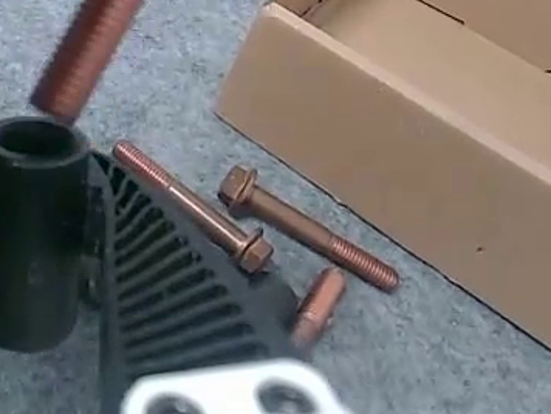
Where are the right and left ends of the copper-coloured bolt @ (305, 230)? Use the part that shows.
(398, 285) and (222, 181)
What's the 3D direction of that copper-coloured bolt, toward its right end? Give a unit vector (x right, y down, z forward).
[0.84, 0.49, 0.23]
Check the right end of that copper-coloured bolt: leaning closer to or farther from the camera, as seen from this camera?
farther
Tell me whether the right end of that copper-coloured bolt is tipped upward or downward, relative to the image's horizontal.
down
